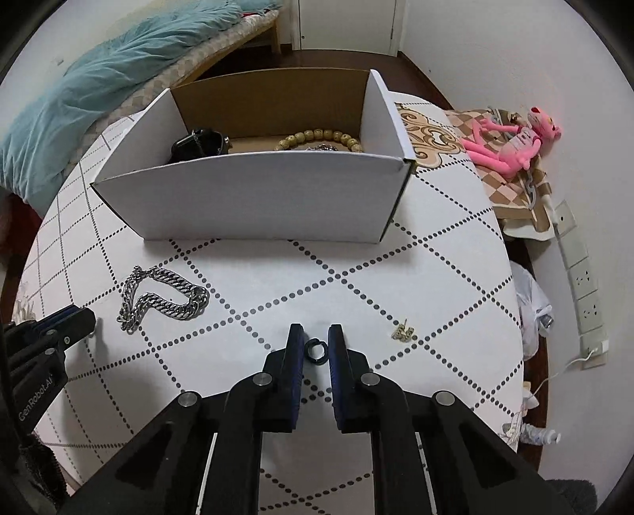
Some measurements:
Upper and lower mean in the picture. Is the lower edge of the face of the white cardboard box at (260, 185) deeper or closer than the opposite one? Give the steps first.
Normal (right, down, forward): (-0.04, 0.90, -0.43)
Result: Deeper
